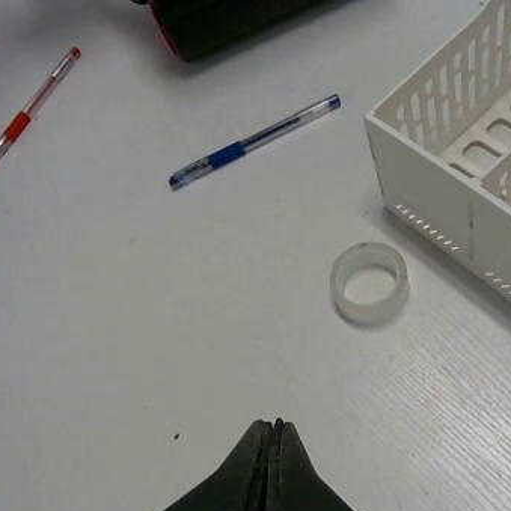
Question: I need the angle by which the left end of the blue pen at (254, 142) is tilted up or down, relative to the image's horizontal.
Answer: down by 26°

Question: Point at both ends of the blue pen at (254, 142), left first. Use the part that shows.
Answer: (170, 184) and (340, 99)

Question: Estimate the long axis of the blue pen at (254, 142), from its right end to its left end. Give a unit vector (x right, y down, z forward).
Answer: (-0.90, 0.43, 0.09)

